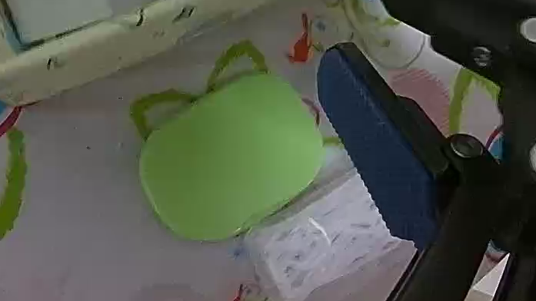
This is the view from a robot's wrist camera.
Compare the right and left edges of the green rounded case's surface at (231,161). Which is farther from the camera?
the right edge
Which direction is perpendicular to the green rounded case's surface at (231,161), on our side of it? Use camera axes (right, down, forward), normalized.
(0.30, 0.06, -0.95)
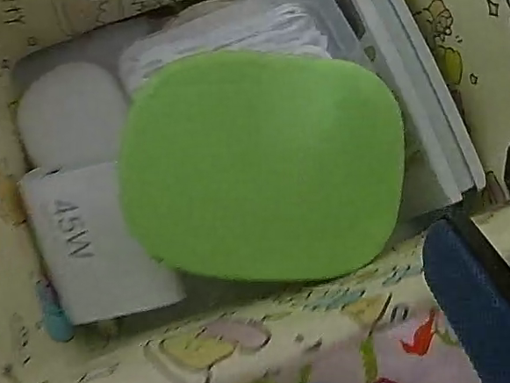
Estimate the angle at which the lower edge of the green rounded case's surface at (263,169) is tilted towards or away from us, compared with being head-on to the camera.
3 deg away from us
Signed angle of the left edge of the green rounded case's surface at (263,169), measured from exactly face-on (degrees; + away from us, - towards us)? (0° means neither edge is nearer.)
-7
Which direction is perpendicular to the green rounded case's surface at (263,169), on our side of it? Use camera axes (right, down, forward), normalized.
(0.11, 0.09, -0.99)
